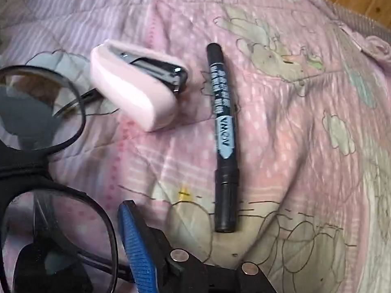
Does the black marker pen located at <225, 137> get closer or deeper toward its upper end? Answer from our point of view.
deeper
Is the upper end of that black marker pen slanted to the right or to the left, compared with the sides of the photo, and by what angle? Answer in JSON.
{"direction": "left", "degrees": 3}
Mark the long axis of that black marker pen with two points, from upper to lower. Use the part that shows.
<212, 43> and <223, 232>
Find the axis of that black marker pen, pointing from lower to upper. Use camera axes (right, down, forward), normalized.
[0.01, -0.90, 0.44]
